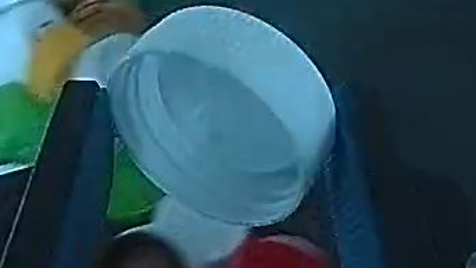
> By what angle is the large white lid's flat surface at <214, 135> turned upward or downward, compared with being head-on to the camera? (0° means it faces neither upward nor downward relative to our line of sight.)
downward by 33°
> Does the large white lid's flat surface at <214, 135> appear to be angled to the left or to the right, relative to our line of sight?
to the left
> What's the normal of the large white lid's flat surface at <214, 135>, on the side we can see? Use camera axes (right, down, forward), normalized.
x=-0.38, y=0.50, z=-0.78
